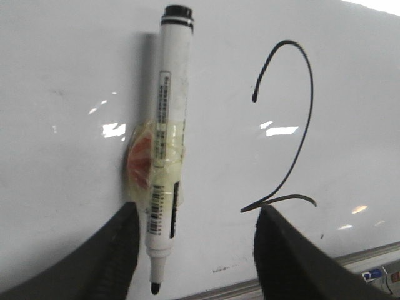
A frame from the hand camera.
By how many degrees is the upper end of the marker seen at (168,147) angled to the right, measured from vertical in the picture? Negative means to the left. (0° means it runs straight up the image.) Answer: 4
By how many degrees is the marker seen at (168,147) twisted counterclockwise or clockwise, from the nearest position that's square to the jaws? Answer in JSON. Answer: {"direction": "CW", "degrees": 3}
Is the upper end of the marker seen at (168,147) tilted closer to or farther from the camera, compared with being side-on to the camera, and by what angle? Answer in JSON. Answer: {"direction": "closer", "degrees": 12}
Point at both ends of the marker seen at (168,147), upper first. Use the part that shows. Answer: (179,5) and (156,294)
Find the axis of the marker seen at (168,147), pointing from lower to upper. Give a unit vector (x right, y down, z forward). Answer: x=0.09, y=-0.98, z=-0.17
